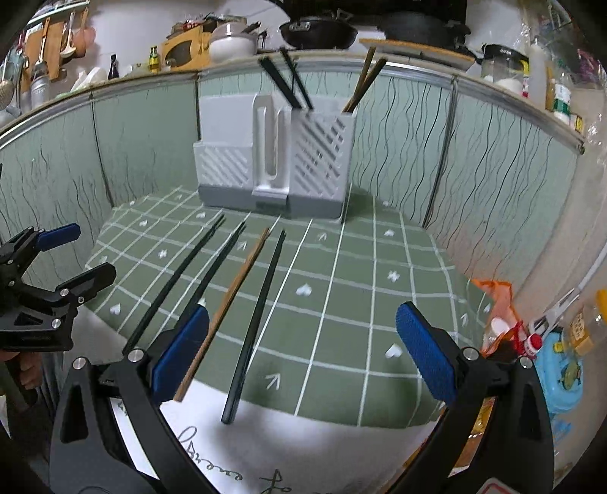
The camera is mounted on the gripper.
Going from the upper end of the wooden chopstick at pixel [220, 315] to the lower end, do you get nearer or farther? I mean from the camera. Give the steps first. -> Ends: lower [177, 401]; upper [268, 228]
Axis, upper to lower (right, down, forward): [-0.22, 0.62, -0.76]
Result: Nearer.
